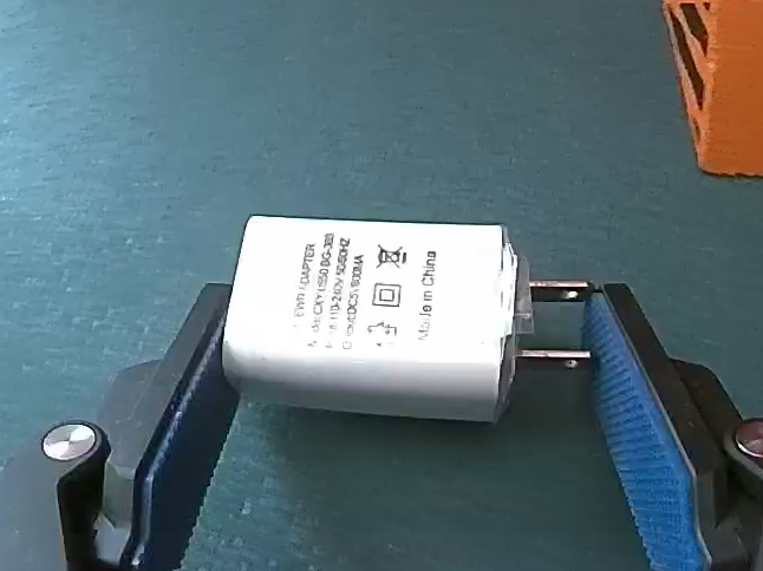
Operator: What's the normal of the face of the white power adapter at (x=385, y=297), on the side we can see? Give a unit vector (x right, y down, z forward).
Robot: [-0.08, -0.43, -0.90]
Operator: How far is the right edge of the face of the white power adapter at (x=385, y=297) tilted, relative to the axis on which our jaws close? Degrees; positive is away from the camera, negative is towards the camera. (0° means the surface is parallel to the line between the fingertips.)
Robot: -3
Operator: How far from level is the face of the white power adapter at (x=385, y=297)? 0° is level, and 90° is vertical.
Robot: 3 degrees
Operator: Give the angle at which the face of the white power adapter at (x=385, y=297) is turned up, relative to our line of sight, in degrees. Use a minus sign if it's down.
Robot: 24
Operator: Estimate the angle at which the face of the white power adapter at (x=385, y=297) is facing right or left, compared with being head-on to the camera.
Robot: left by 5 degrees
